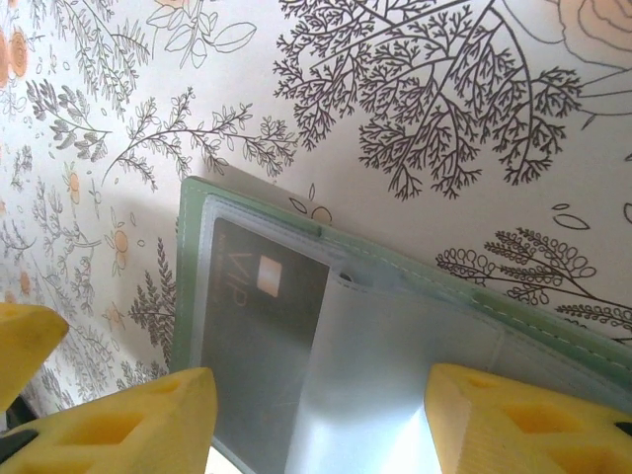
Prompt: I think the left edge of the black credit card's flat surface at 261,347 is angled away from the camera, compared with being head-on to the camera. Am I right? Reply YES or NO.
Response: YES

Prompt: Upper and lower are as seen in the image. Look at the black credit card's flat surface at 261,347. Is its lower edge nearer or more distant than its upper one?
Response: more distant

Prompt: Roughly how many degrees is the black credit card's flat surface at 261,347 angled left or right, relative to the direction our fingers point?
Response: 37 degrees left

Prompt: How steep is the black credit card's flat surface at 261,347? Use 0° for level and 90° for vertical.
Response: 2 degrees

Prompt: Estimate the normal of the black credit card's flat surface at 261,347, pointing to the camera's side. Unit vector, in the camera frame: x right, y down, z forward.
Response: [-0.60, 0.15, -0.79]

